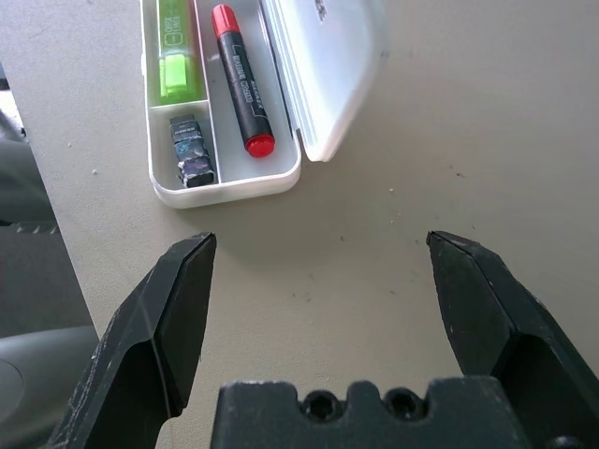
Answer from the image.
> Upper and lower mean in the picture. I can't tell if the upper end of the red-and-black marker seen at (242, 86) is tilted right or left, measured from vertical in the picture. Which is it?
left
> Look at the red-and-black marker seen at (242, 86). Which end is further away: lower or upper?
upper
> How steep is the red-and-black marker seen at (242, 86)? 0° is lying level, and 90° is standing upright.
0°
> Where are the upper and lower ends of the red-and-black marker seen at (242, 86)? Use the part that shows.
(218, 5) and (264, 156)
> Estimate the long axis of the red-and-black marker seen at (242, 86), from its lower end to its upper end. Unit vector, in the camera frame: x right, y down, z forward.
x=-0.28, y=-0.89, z=0.36
